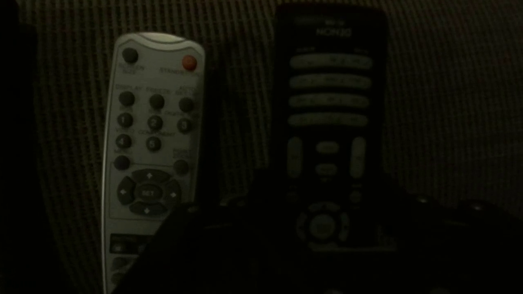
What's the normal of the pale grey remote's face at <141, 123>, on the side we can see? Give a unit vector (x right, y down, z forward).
(0.15, -0.01, -0.99)
